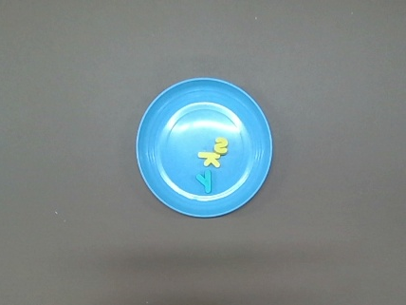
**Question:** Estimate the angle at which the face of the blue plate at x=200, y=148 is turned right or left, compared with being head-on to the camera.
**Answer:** left by 2 degrees

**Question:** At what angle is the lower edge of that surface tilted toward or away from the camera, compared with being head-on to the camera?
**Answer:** toward by 2 degrees

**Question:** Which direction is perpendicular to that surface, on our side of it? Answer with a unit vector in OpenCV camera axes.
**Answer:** [-0.02, -0.02, -1.00]

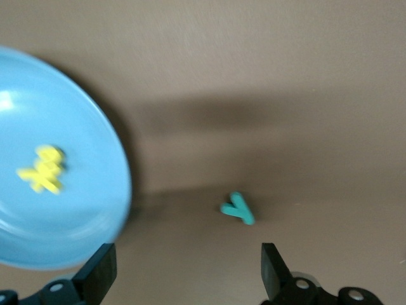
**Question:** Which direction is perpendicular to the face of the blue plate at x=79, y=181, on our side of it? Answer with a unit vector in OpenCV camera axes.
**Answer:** [-0.05, 0.29, -0.96]

